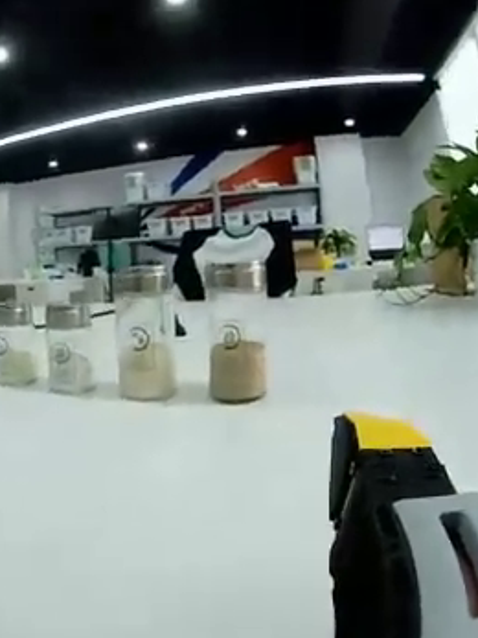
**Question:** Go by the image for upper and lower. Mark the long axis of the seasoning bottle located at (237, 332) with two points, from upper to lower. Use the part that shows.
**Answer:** (235, 262) and (237, 401)

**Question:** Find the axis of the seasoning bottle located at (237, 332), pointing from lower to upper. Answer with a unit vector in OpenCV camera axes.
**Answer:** [-0.04, -0.99, -0.16]

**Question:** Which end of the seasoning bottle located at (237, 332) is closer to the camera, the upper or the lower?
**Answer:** The upper end

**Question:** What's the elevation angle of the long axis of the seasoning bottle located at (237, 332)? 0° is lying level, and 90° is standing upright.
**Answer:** 89°

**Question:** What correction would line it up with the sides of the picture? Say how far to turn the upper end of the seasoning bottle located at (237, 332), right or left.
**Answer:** Turn it right by 1°

